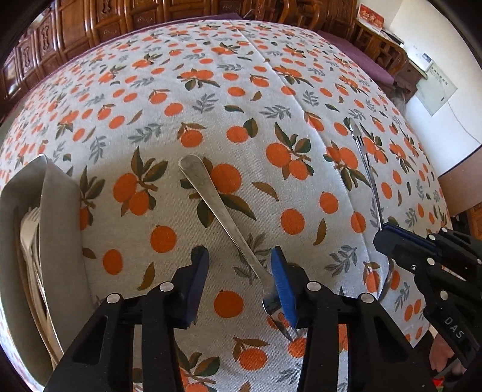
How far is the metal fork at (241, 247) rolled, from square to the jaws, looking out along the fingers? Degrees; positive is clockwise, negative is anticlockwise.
-34
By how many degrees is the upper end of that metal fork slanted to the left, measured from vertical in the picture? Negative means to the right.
30
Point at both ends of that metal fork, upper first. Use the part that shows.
(189, 154) and (297, 338)
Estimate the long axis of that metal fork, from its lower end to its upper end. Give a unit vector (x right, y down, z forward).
x=-0.50, y=-0.82, z=0.27
